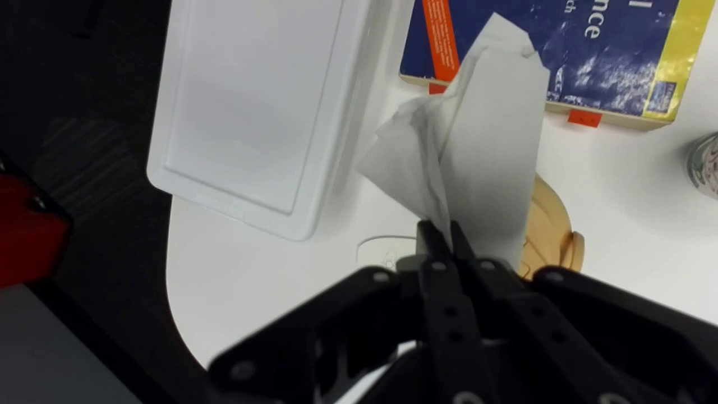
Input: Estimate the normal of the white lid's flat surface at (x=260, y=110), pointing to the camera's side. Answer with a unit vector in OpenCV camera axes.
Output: [-0.36, 0.12, -0.92]
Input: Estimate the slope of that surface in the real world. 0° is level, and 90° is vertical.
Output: 2°
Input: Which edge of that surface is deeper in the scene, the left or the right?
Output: left
